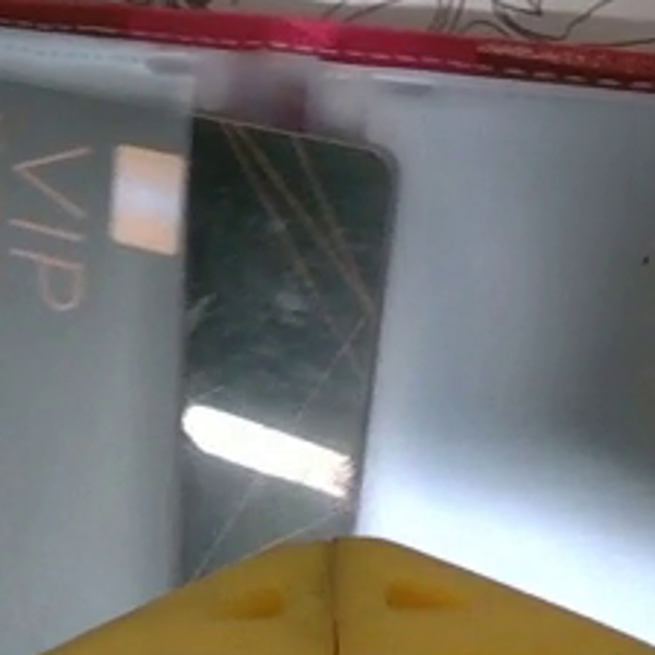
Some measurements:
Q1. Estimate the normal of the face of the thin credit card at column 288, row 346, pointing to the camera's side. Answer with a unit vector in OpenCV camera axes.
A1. [-0.46, 0.25, -0.86]

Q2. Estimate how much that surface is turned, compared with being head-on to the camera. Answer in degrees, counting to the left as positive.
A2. 30

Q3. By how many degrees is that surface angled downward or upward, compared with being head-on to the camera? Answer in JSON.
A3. {"direction": "down", "degrees": 17}

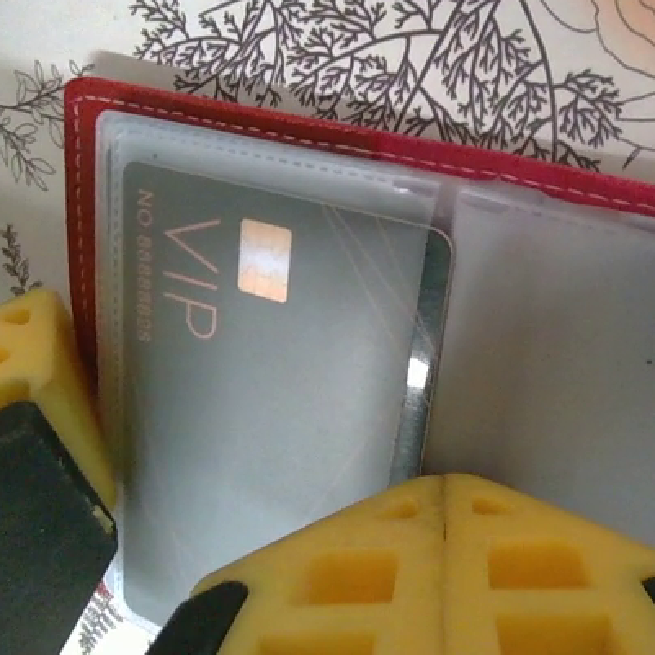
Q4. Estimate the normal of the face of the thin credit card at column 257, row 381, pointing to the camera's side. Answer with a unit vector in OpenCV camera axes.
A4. [-0.46, 0.33, -0.82]

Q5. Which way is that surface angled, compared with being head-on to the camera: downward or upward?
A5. Down.

